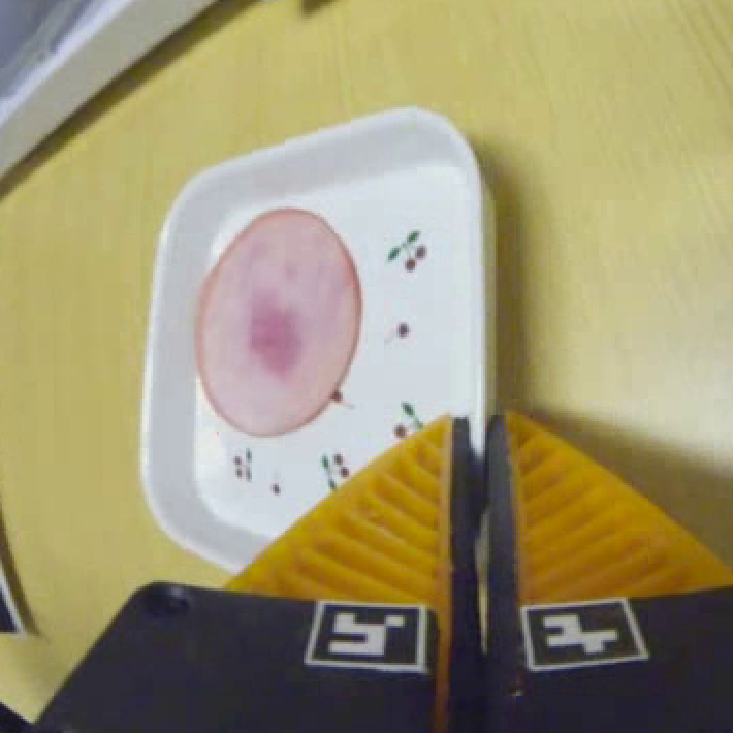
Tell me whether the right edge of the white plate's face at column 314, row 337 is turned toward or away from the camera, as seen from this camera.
toward
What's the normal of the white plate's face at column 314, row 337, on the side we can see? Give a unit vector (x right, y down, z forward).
(-0.61, -0.03, -0.79)
